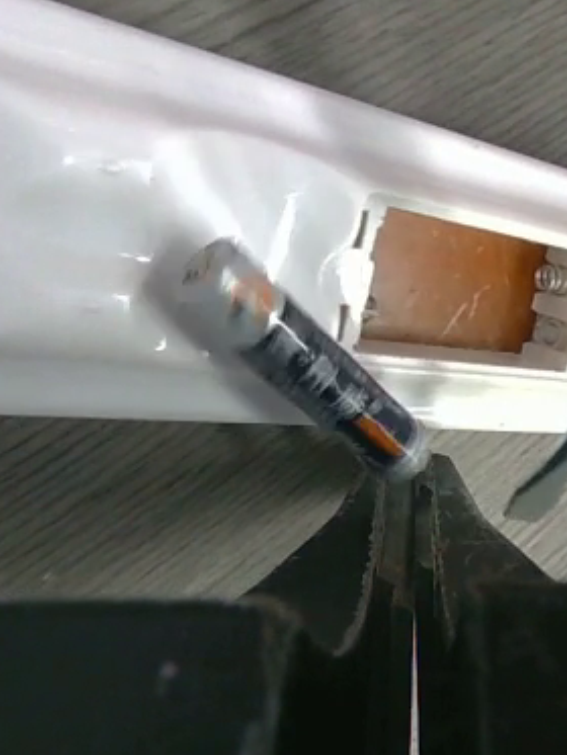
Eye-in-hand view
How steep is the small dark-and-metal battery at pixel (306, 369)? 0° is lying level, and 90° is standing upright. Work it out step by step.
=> Ends: right (423, 467); left (184, 268)
Axis, left to right (right, down, forward): (0.69, 0.56, 0.46)
Up: (0.45, 0.28, -0.85)
Result: 4 deg
